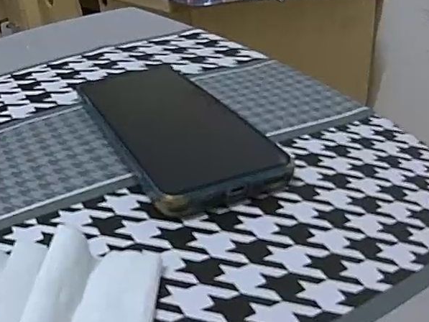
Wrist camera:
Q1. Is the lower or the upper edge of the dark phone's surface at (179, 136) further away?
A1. the upper edge

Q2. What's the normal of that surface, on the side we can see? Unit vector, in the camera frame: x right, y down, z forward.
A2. (0.01, -0.84, -0.54)

